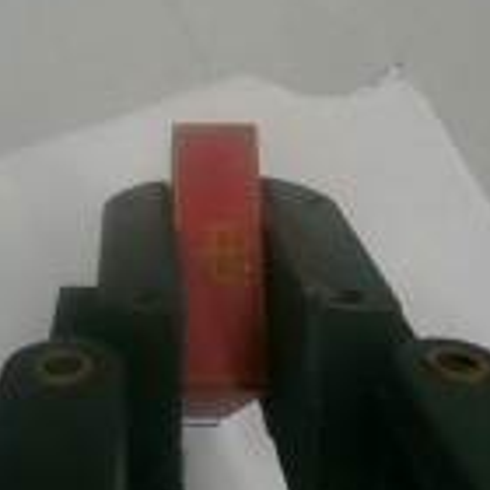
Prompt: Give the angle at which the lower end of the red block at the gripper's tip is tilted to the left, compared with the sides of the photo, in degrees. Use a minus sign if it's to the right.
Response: -1

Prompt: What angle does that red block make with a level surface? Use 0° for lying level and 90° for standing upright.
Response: 1°

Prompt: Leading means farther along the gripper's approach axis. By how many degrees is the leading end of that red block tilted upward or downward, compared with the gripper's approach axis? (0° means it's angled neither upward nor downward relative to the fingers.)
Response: 48° upward

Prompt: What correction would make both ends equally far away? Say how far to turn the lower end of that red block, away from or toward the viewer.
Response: turn it 19° away from the viewer

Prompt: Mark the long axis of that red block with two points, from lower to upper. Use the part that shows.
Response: (226, 418) and (218, 125)

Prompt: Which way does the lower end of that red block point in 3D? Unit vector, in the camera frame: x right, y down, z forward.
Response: [0.03, 0.94, -0.35]

